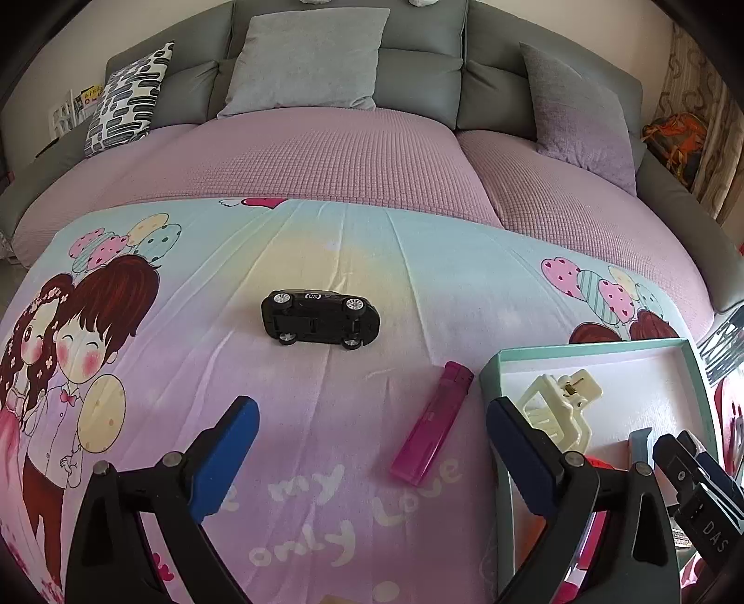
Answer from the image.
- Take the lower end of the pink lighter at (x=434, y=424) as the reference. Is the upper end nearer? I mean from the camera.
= no
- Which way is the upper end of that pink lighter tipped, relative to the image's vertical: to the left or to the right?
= to the right
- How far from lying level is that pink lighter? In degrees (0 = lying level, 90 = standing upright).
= 1°
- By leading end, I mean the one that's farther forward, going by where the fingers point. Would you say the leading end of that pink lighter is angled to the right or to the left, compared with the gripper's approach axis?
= to the right
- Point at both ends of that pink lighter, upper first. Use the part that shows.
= (x=464, y=366) and (x=401, y=481)
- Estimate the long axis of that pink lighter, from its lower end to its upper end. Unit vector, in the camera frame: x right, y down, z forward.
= x=0.53, y=-0.66, z=0.53
